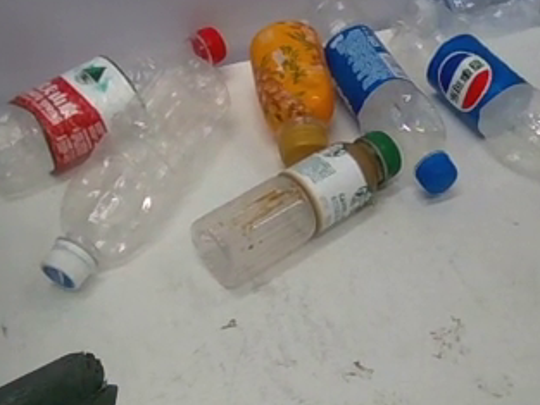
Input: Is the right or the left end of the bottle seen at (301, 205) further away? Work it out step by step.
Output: Ends: left (203, 263); right (398, 147)
Axis, right to left (right, down, forward): [-0.81, 0.47, -0.36]
Result: Right.
